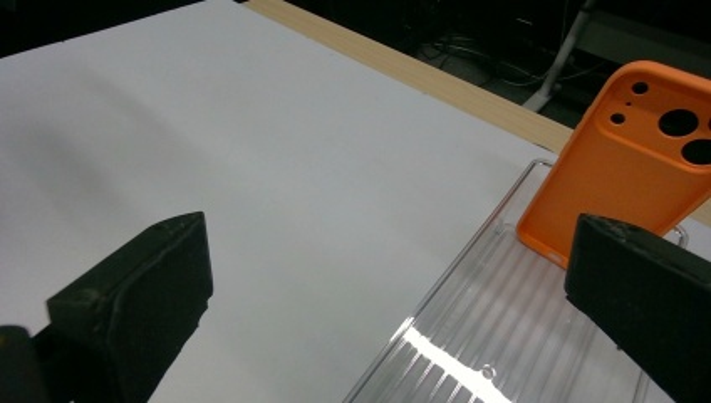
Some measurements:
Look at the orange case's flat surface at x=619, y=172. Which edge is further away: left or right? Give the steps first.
Normal (right, down, forward): [-0.64, 0.51, -0.57]
Result: left
